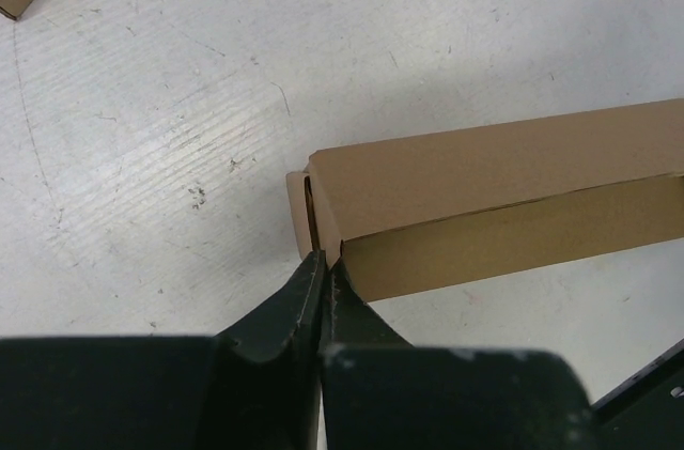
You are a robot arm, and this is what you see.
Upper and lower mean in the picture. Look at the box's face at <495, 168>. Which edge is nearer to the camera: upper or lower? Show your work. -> Normal (right, down, forward): x=-0.03, y=-0.72, z=-0.70
Result: The lower edge.
